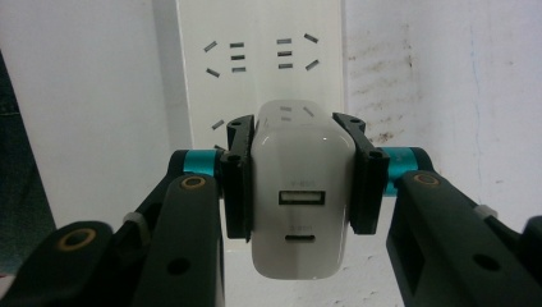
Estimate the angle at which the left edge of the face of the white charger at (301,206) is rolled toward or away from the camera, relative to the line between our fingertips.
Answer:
away by 1 degree
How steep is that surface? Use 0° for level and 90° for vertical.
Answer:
8 degrees
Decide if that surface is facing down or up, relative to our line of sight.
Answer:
down
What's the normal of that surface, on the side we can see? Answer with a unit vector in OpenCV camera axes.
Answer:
x=-0.01, y=0.30, z=-0.95
